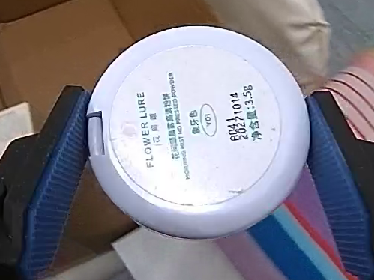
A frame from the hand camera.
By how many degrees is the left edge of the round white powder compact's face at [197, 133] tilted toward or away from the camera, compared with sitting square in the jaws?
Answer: 0 degrees.
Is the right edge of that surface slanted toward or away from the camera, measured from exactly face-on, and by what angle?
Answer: 1 degree away from the camera.
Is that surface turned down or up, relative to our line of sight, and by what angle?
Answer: 16 degrees up.
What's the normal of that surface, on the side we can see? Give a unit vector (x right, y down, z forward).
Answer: x=-0.01, y=-0.26, z=-0.97
